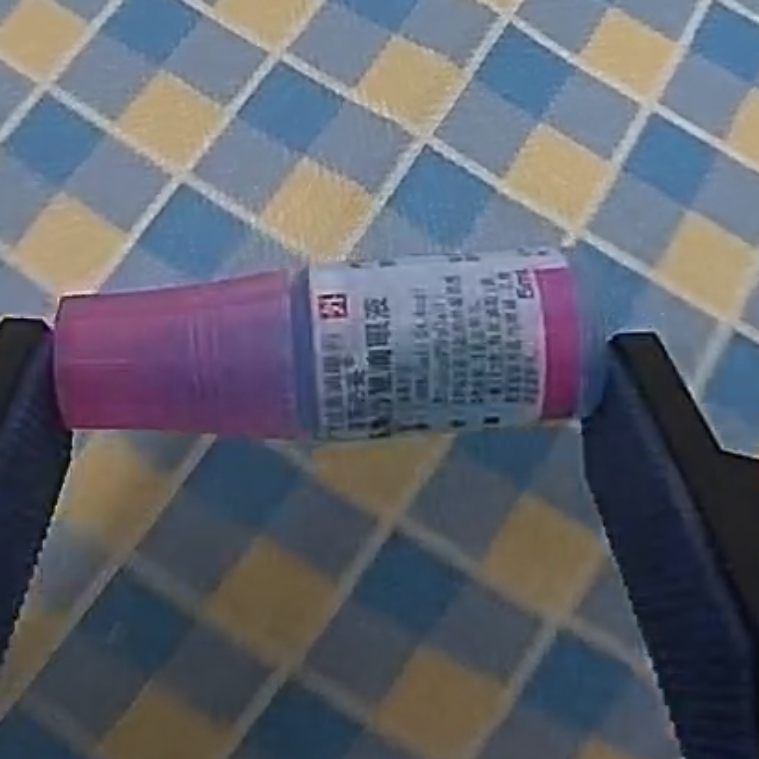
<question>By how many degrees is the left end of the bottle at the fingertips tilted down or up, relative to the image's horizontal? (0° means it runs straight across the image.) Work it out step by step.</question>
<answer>Ends: left (55, 373); right (600, 328)
Result: down by 5°</answer>
